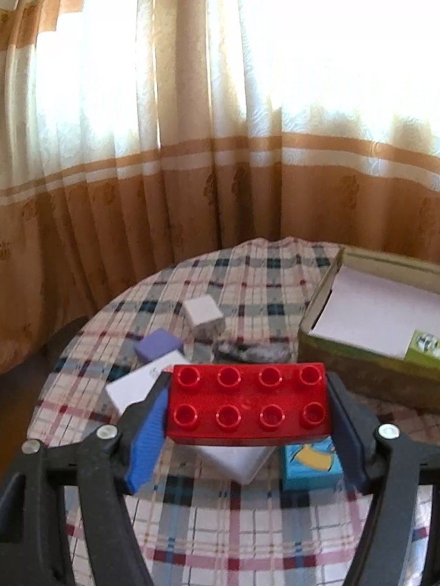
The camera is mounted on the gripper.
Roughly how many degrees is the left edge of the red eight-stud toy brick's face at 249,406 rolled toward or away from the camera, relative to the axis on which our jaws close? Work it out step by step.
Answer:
Normal (right, down, forward): (-0.08, -0.60, -0.80)
Line between the fingertips: (1.00, 0.00, -0.09)
Result: away from the camera by 1°
